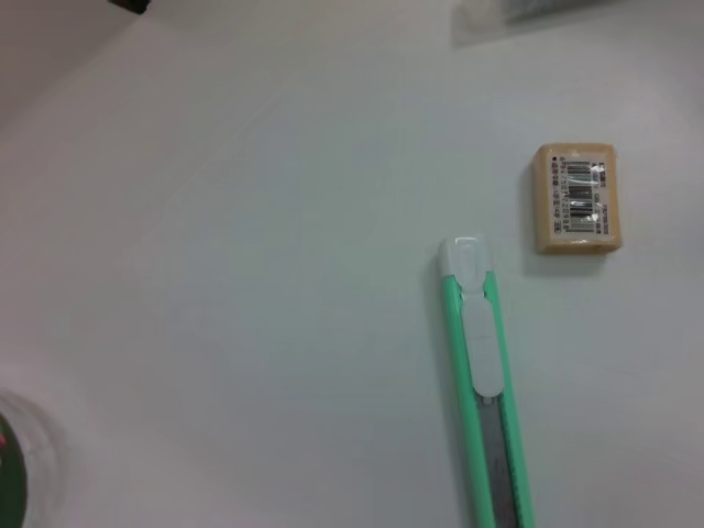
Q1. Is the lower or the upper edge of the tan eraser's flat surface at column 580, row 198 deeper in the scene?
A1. upper

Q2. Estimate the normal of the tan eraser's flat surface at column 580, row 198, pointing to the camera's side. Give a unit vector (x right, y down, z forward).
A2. (0.00, -0.24, -0.97)

